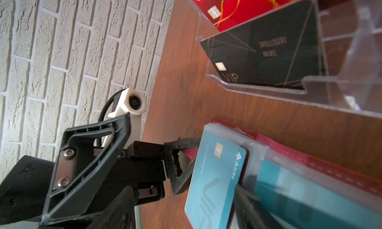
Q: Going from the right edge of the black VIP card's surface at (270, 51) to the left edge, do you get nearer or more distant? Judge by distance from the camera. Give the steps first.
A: Normal (right, down, forward): (-0.69, 0.71, -0.12)
Result: more distant
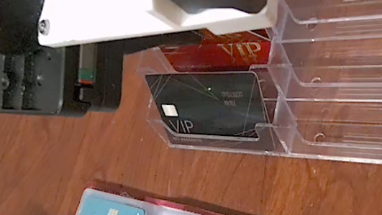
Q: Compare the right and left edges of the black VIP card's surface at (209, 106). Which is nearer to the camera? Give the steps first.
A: Normal (right, down, forward): (-0.50, 0.55, -0.67)
Result: the right edge
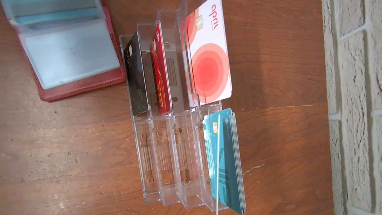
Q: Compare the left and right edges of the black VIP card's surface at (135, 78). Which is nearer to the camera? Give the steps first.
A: Normal (right, down, forward): (-0.81, 0.01, -0.59)
Result: the right edge
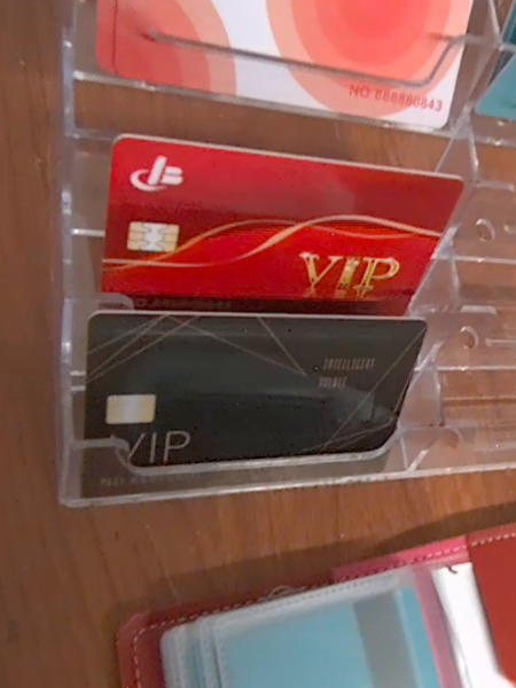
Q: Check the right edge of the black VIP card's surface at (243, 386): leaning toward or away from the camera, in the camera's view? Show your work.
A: Normal (right, down, forward): (0.20, 0.61, -0.77)
Result: away from the camera
